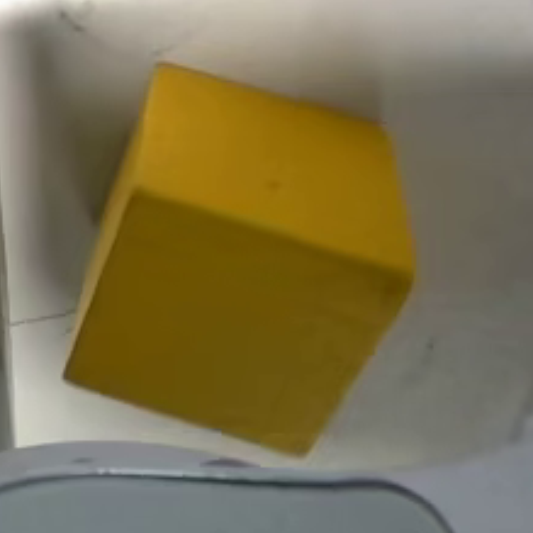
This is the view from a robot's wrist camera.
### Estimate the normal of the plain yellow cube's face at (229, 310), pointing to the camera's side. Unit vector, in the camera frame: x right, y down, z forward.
x=-0.05, y=0.56, z=-0.82

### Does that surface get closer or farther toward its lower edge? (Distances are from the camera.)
Farther.

